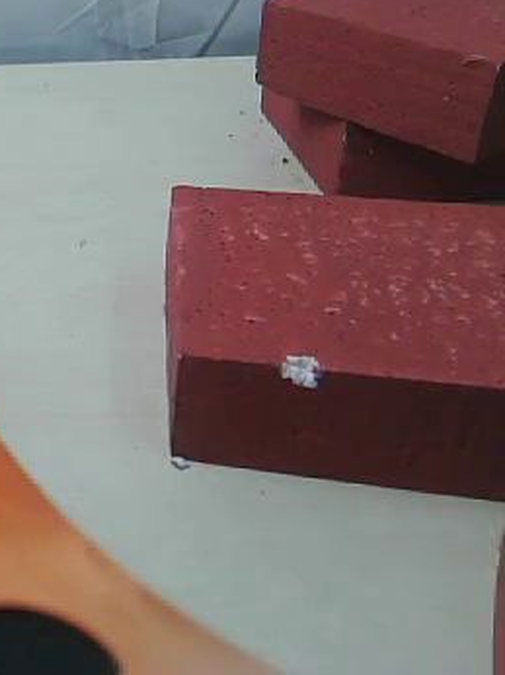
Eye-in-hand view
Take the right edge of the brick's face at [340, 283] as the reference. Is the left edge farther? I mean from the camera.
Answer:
No.
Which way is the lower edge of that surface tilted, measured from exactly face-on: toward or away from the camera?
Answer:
Toward the camera.
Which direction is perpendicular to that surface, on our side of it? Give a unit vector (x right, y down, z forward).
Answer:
x=0.15, y=-0.78, z=-0.61
